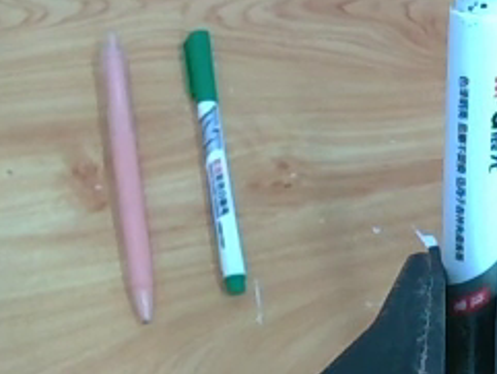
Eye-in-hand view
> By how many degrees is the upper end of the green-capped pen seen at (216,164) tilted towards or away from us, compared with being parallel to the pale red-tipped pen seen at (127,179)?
3 degrees away
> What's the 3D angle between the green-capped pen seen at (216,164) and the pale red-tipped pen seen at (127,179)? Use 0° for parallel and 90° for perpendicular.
3 degrees
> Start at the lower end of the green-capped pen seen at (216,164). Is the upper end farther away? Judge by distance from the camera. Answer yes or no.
yes
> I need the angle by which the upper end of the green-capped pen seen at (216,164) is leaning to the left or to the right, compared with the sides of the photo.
10 degrees left
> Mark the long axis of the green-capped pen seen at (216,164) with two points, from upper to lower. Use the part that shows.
(193,30) and (238,294)
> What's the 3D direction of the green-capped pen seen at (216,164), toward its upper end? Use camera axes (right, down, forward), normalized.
[-0.16, -0.91, 0.39]
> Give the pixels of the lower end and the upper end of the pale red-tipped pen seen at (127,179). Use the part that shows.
(144,322) and (110,34)
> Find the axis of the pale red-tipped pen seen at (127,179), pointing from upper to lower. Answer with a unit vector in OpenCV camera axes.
[0.15, 0.93, -0.34]
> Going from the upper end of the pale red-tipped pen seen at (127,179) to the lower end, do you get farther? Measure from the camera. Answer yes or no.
no
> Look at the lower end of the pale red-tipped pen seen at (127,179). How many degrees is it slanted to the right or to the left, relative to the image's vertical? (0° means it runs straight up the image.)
7 degrees right
